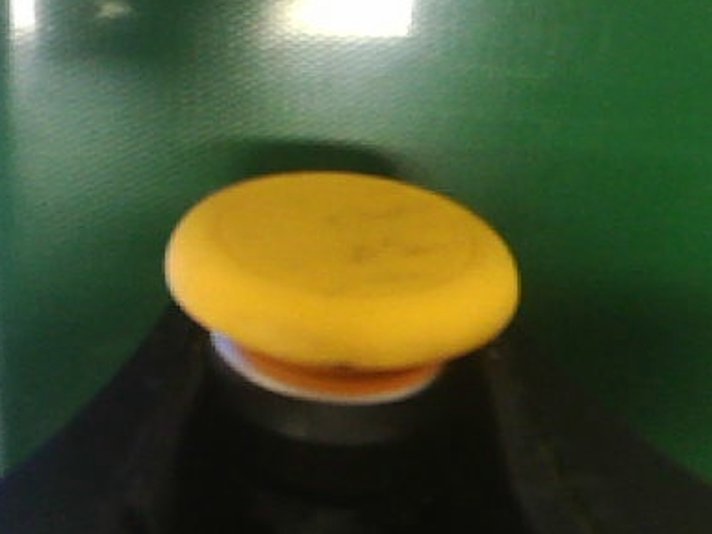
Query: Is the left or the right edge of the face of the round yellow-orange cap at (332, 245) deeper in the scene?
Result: The right edge
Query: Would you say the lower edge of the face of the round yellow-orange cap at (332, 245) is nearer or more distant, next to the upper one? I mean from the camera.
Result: Nearer
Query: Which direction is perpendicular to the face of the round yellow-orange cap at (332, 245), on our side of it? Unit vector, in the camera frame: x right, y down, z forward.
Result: x=0.08, y=-0.87, z=-0.48
